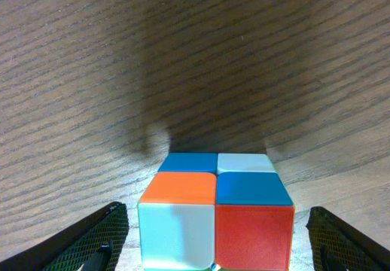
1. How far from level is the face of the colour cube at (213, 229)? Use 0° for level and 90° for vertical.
5 degrees
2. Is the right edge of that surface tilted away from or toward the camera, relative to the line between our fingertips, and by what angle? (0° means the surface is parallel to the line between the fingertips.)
2 degrees toward
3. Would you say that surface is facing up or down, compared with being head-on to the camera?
down
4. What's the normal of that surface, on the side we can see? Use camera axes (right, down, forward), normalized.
x=-0.13, y=0.15, z=-0.98
